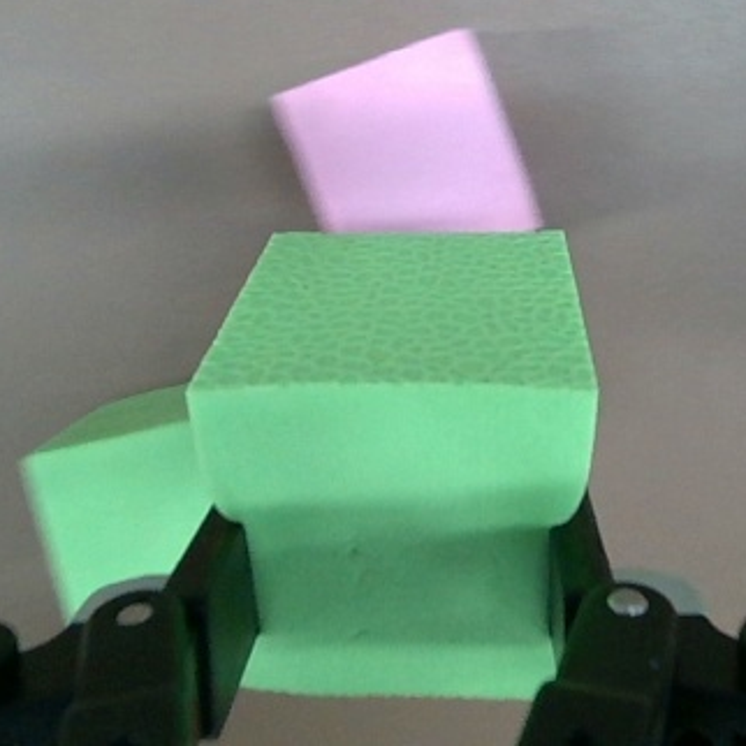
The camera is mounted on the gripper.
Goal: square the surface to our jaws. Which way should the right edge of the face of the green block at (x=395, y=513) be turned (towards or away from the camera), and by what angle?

turn it away from the camera by 4°

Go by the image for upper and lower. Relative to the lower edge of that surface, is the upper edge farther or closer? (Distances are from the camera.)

closer

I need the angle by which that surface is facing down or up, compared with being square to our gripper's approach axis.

down by 10°

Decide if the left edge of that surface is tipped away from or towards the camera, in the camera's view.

away

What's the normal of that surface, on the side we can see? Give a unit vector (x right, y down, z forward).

(-0.14, 0.47, -0.87)

